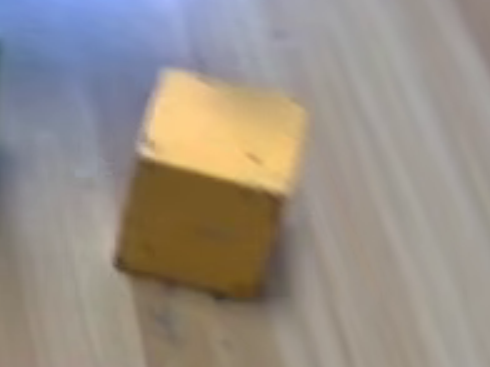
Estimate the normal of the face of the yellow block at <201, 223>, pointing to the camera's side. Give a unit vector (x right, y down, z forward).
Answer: [-0.10, 0.59, -0.80]
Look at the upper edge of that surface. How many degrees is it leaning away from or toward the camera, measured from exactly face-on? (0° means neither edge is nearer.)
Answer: toward the camera by 38°
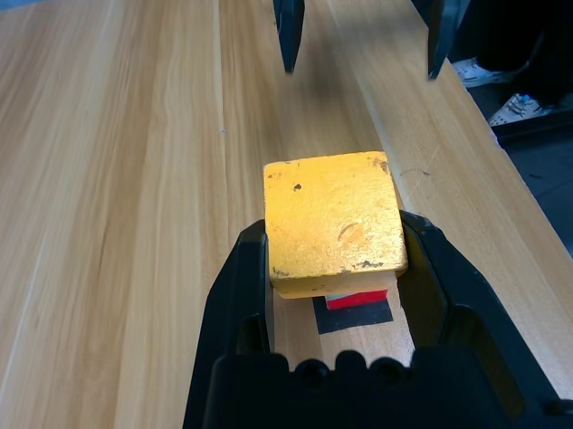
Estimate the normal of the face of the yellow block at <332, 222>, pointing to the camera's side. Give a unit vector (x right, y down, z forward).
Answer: [-0.10, -0.40, -0.91]
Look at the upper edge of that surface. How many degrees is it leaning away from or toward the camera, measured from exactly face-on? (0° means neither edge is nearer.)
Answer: away from the camera by 22°
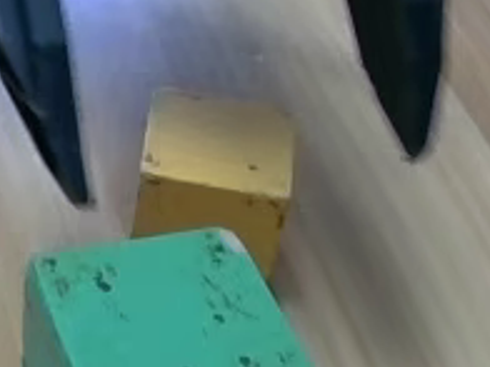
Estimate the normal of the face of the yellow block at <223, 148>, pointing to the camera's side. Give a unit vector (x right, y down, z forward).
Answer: [0.20, -0.78, -0.59]
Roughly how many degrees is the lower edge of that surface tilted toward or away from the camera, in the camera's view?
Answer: toward the camera by 55°
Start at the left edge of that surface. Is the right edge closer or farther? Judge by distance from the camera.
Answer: farther
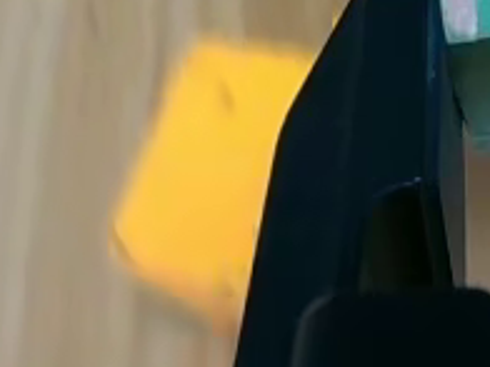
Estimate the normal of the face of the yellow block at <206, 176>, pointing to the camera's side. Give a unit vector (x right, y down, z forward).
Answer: [-0.36, -0.32, -0.88]
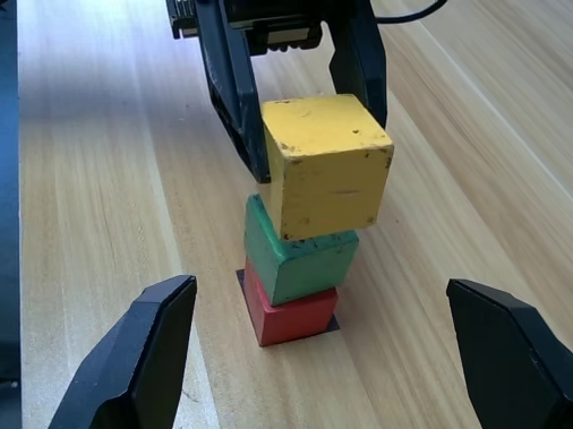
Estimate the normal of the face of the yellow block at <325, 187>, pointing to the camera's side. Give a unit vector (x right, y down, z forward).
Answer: [0.24, 0.60, -0.76]
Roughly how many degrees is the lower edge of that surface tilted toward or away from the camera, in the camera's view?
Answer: away from the camera by 36°
